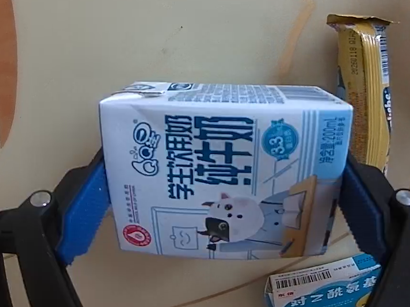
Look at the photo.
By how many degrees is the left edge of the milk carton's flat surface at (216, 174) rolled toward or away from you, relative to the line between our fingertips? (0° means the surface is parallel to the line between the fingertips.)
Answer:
1° away
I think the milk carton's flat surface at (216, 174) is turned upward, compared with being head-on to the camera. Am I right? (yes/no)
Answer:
No
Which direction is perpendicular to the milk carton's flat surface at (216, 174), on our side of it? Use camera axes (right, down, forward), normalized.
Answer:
(-0.08, 0.38, -0.92)
